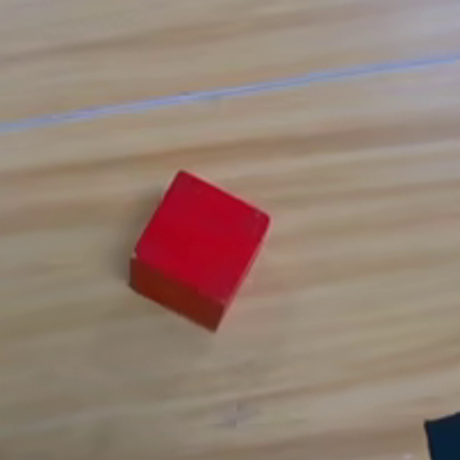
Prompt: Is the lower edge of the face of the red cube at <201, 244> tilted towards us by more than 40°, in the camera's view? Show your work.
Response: Normal (right, down, forward): x=0.10, y=-0.37, z=-0.92
Result: No

